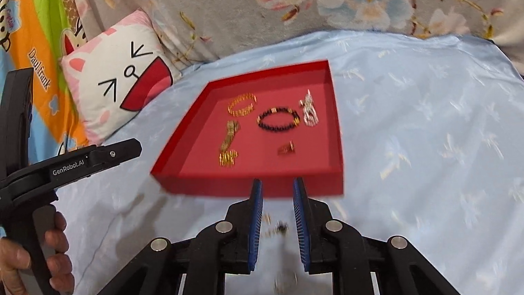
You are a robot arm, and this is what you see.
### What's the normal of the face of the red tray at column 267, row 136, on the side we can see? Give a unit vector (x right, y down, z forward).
(-0.29, -0.66, -0.69)

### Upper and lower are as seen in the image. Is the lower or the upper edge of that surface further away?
Upper.

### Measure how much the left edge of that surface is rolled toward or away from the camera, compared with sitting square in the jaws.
Away by 14°.

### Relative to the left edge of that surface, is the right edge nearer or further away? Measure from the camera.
Nearer.

